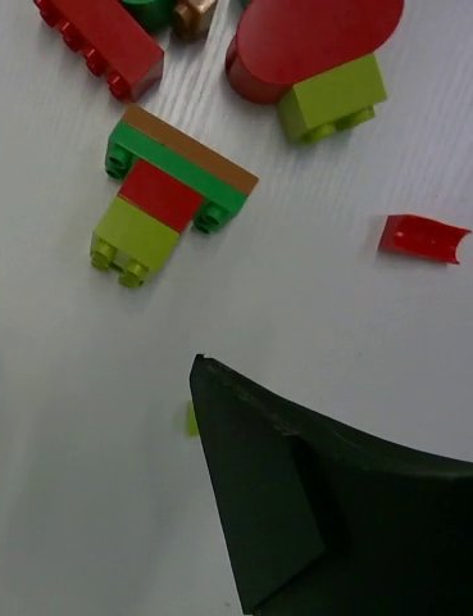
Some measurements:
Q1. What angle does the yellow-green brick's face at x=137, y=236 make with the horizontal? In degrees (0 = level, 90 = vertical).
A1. 2°

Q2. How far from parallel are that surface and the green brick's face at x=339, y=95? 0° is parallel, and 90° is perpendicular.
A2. 1°

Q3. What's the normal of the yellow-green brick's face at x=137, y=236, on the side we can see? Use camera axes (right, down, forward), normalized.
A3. [0.14, 0.18, -0.97]

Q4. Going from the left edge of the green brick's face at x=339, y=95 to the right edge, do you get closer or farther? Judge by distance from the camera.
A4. farther

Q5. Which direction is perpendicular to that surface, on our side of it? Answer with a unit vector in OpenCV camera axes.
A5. [0.16, 0.18, -0.97]

